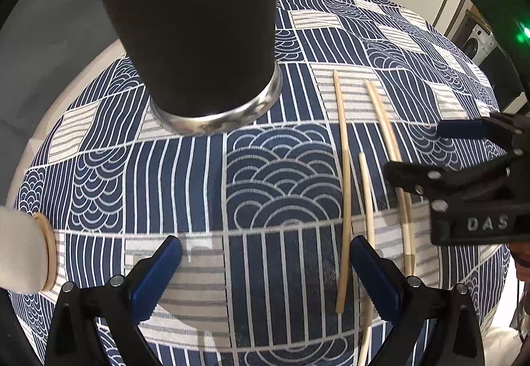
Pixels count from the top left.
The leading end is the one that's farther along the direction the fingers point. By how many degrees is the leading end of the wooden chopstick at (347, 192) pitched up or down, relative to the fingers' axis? 55 deg up
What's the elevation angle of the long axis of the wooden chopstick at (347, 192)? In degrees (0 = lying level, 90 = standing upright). 0 deg
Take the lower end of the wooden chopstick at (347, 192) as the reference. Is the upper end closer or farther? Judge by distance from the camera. Farther
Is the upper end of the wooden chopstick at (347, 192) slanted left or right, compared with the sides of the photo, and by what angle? 1 deg left
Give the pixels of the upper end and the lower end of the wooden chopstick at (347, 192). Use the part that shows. (334, 70) and (339, 313)
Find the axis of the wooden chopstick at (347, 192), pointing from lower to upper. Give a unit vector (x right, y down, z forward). [0.11, -0.94, 0.34]
